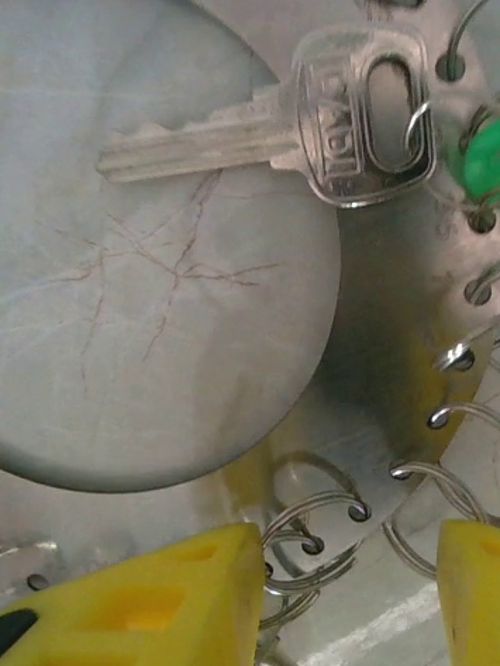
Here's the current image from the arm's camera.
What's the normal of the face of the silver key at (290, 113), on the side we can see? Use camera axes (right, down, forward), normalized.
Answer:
x=-0.18, y=0.23, z=-0.96
